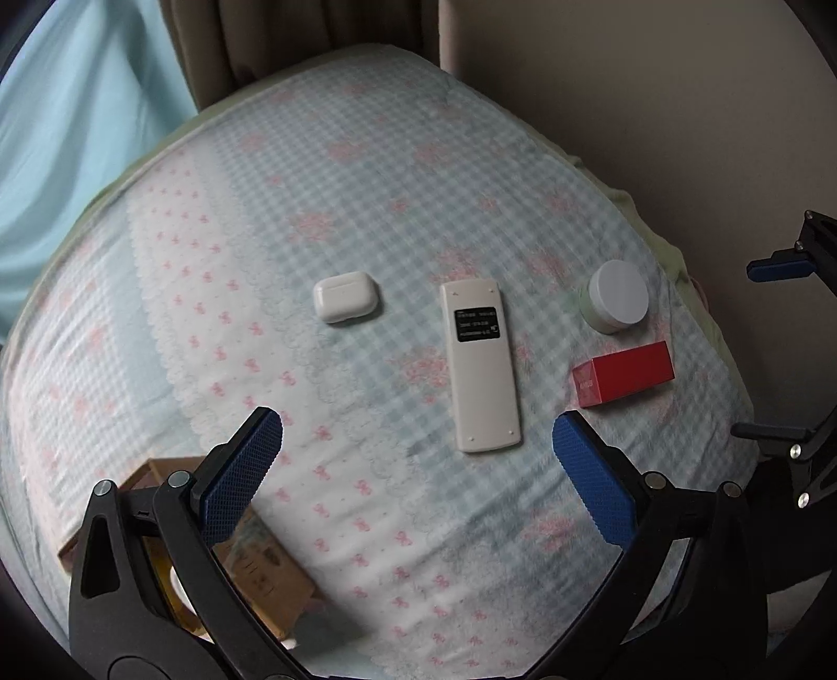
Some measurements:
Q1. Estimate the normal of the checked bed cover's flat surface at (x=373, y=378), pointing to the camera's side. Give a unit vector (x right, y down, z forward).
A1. x=0.00, y=-0.27, z=-0.96

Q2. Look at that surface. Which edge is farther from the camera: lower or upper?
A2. upper

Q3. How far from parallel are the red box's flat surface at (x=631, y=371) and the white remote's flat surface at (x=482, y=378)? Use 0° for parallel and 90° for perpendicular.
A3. 2 degrees

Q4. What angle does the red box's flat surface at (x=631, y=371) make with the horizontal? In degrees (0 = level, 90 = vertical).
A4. 3 degrees

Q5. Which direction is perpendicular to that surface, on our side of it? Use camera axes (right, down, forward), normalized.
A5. x=0.01, y=-0.22, z=-0.98

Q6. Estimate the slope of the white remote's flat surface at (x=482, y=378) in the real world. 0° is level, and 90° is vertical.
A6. 2 degrees

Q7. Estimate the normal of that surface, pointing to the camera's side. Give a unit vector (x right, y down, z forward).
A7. x=-0.02, y=-0.24, z=-0.97

